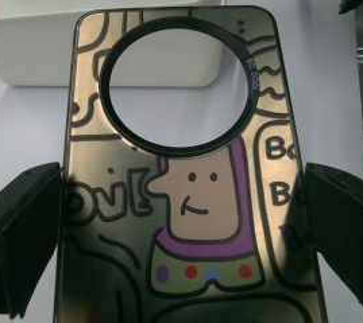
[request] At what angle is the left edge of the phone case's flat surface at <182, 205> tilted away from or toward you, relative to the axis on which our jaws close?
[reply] 2 degrees away
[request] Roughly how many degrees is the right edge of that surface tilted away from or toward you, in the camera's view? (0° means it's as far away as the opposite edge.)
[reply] 4 degrees away
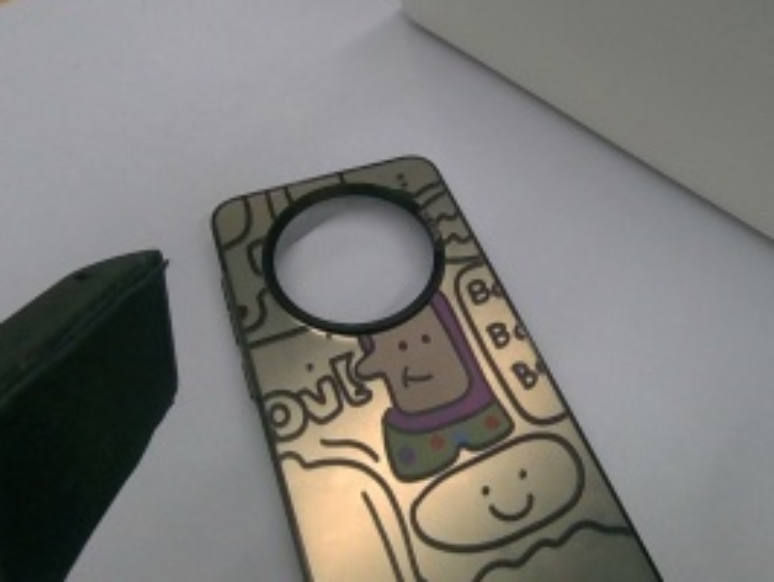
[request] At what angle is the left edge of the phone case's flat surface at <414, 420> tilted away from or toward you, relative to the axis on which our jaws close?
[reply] 3 degrees toward
